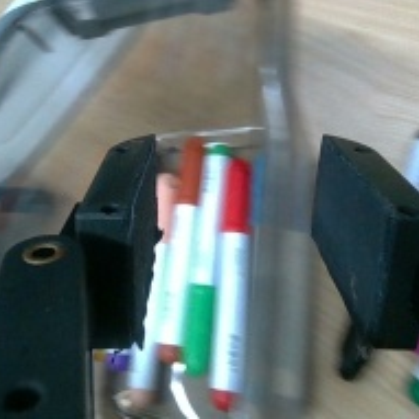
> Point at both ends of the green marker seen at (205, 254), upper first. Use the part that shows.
(218, 143) and (192, 376)
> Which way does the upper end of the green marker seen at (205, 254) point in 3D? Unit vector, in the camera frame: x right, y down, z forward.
x=0.11, y=-0.94, z=0.32
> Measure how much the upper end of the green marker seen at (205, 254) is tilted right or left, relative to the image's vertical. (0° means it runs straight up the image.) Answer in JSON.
{"direction": "right", "degrees": 6}
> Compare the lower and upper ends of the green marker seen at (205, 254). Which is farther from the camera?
The upper end.
